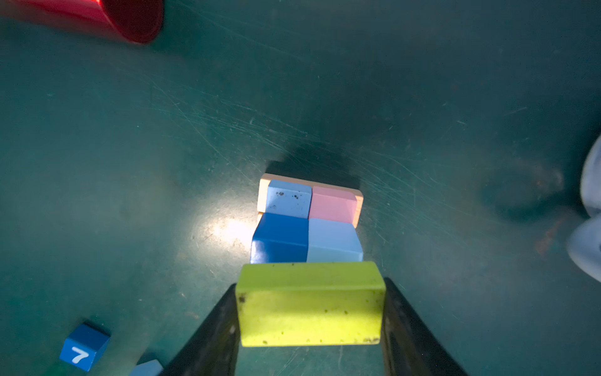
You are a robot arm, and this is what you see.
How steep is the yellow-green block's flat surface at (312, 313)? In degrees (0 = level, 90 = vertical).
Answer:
4 degrees
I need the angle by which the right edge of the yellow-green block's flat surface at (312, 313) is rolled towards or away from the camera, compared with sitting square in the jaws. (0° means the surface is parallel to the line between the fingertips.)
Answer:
away by 1 degree
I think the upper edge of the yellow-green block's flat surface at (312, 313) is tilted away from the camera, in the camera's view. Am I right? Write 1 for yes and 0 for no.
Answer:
0
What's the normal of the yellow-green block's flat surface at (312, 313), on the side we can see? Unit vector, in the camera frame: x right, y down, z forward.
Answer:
(0.02, 0.33, -0.94)
